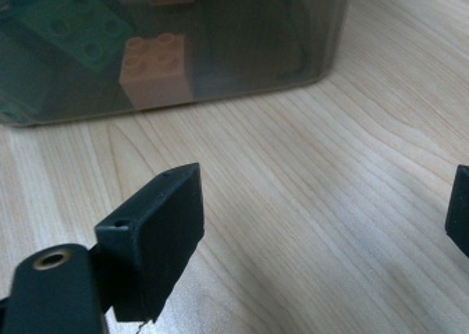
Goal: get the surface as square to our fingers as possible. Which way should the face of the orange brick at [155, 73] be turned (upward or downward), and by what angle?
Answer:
Turn it upward by 37°.
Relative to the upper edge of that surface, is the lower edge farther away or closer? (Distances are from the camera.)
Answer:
Farther away.
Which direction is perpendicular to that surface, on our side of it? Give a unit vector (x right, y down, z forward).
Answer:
(0.11, 0.80, -0.58)
